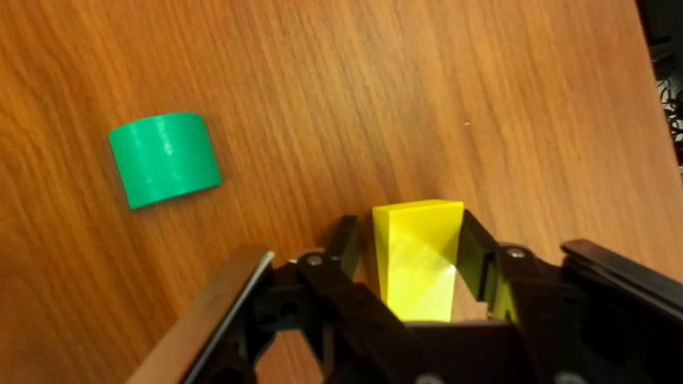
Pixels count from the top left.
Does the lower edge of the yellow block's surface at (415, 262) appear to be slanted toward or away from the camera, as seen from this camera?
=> Away from the camera
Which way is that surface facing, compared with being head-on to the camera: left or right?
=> Right
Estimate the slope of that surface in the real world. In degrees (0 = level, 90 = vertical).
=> 11°
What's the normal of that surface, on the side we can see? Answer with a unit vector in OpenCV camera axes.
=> x=0.21, y=0.19, z=-0.96
